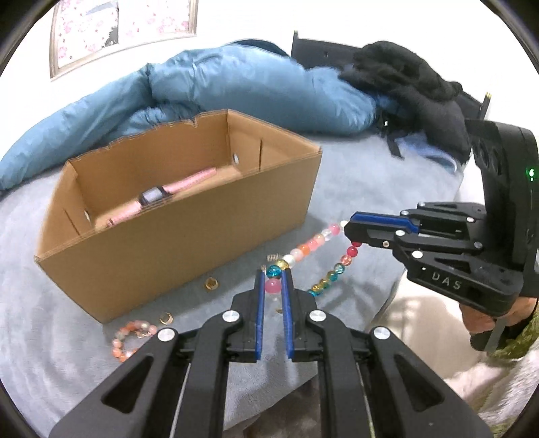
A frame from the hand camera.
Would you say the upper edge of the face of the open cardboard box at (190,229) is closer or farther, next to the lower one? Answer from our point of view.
closer

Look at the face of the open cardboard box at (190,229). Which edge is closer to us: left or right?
the left edge

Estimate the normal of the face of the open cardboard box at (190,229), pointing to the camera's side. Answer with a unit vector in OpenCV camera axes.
[0.61, 0.59, -0.53]

